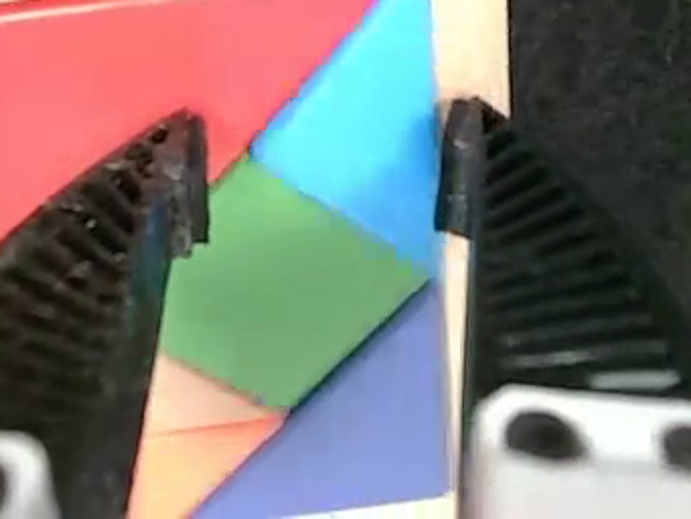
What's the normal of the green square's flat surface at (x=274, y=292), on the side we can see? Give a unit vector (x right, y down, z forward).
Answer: x=0.13, y=0.63, z=-0.76
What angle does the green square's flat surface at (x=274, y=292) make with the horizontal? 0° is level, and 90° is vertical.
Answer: 1°
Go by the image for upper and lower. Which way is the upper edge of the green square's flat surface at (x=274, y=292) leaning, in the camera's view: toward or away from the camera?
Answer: toward
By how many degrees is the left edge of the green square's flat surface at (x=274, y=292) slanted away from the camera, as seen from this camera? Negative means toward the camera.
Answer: -5
